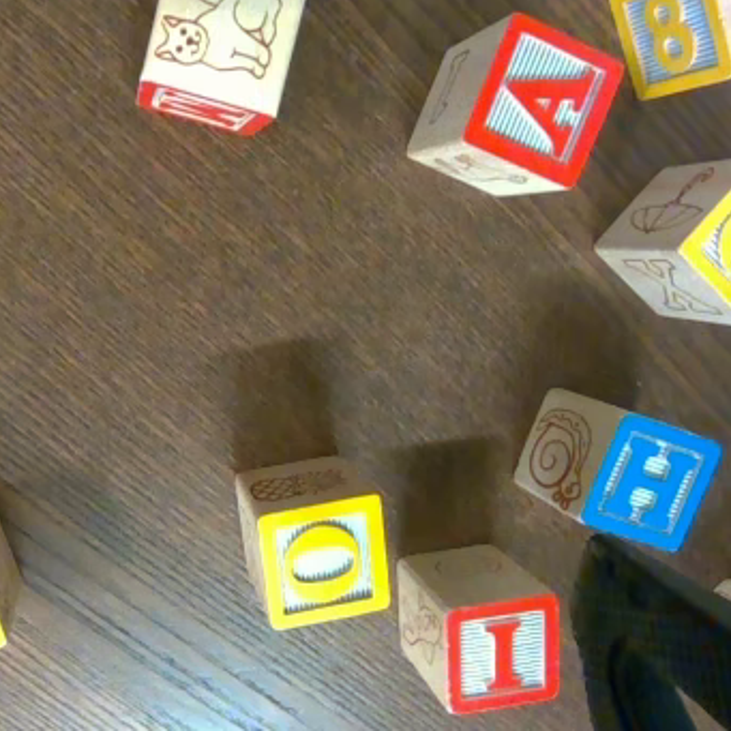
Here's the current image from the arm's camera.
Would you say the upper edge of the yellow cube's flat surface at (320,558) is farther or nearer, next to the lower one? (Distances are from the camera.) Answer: nearer
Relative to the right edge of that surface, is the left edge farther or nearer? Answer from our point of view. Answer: nearer
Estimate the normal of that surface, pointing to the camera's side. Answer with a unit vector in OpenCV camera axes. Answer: (0.34, 0.17, -0.92)
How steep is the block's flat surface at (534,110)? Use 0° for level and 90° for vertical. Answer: 3°
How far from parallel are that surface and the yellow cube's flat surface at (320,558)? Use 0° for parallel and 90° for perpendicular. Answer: 3°
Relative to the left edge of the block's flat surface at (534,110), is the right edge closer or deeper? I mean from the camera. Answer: deeper
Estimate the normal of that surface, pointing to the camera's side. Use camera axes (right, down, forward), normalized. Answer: (0.30, 0.15, -0.94)
